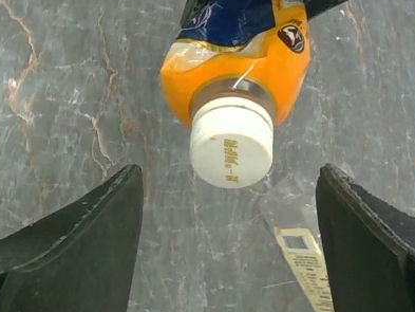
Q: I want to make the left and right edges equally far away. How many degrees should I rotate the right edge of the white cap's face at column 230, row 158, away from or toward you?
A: Turn it away from me by 5 degrees
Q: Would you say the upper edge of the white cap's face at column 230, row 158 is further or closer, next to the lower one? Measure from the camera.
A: Closer
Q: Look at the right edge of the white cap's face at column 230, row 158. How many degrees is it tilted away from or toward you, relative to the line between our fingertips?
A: Toward by 4 degrees
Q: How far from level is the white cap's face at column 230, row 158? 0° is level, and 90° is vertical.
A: 66 degrees
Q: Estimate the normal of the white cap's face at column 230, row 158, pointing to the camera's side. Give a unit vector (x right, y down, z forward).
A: x=-0.11, y=0.66, z=-0.74
